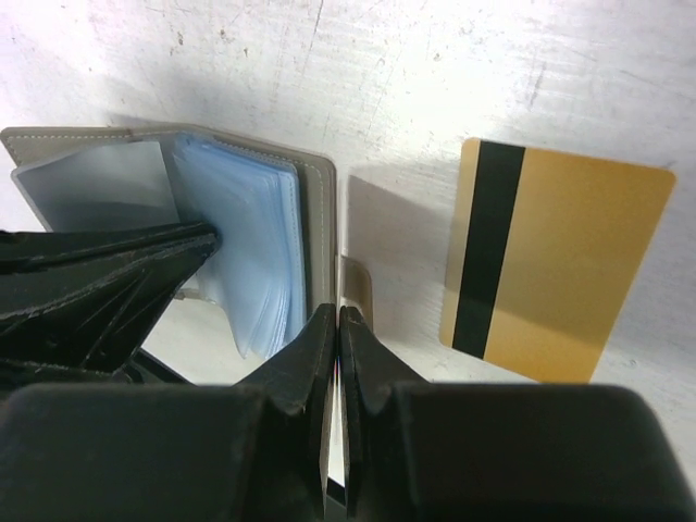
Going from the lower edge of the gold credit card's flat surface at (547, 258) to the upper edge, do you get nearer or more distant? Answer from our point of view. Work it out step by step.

Normal (right, down, forward): (-0.53, 0.50, -0.69)
Result: nearer

